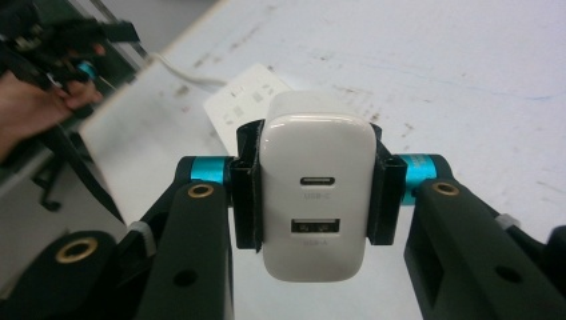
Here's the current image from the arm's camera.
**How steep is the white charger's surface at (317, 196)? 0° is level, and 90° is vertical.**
60 deg

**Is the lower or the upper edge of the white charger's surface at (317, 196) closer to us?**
upper

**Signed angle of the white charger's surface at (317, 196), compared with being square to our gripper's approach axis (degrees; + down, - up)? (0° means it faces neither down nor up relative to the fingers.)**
2

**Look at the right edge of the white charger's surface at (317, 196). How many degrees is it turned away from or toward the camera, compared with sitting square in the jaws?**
toward by 2 deg

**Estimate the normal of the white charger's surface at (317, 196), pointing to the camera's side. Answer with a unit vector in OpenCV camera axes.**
(-0.03, 0.34, -0.94)

